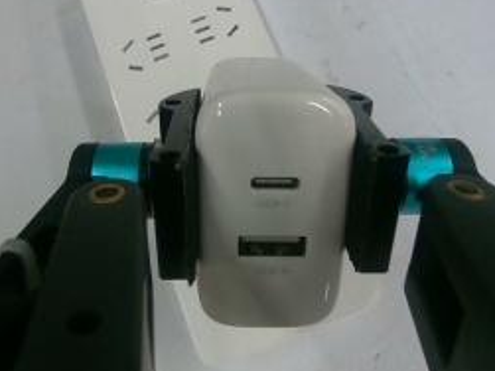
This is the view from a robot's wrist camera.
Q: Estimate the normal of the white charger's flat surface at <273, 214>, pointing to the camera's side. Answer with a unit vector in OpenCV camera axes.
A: x=0.03, y=0.35, z=-0.93
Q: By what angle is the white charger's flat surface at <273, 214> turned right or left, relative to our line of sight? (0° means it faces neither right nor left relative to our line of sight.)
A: Right by 5 degrees.
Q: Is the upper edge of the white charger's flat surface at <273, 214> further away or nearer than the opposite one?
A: Nearer.
